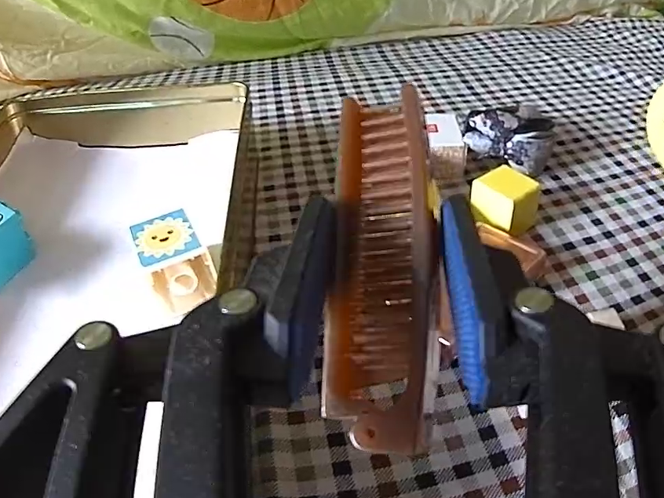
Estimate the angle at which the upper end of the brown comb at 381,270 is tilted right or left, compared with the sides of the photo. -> Right by 2°
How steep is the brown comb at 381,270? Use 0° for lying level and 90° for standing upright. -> 29°
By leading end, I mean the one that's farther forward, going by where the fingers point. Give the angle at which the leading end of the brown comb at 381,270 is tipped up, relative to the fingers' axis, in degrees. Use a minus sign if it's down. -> 39
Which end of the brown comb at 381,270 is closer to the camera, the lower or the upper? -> Lower
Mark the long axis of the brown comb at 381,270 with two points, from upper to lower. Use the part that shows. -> 389,84 and 373,453
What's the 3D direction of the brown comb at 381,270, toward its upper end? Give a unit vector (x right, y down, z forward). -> (0.09, -0.95, 0.28)
